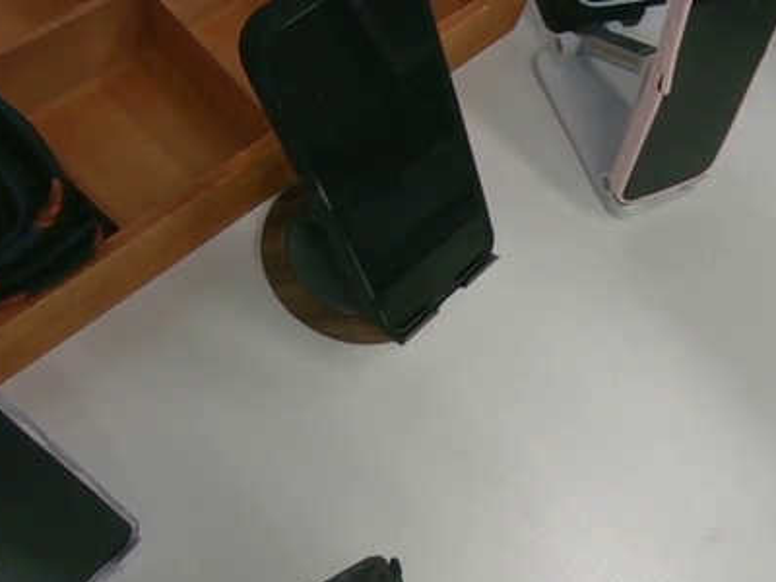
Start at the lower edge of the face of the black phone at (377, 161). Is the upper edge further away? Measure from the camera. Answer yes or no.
no
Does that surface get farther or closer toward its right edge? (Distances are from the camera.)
farther
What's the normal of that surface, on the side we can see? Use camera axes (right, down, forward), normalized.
(0.63, 0.40, -0.66)
